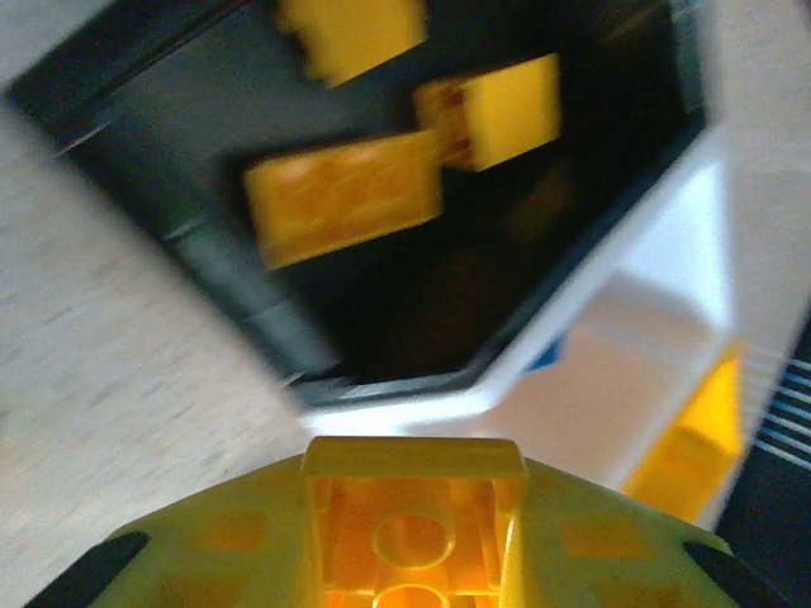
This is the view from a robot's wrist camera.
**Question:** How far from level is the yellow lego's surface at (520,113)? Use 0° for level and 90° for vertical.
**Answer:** 2 degrees

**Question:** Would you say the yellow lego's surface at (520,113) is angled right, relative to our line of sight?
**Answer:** yes

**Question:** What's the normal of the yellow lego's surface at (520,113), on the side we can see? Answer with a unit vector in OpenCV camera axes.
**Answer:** (0.54, 0.31, -0.78)

